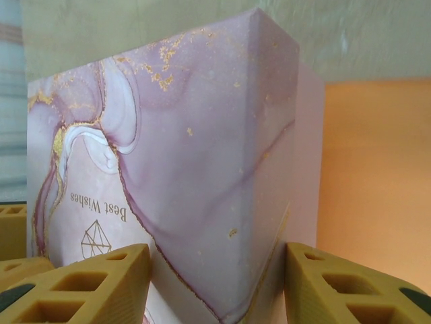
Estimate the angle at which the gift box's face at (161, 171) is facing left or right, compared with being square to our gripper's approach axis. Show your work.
Normal (right, down, forward): [-0.60, 0.03, -0.80]
Fingers: [0.01, -0.46, 0.89]
Result: Left by 39°

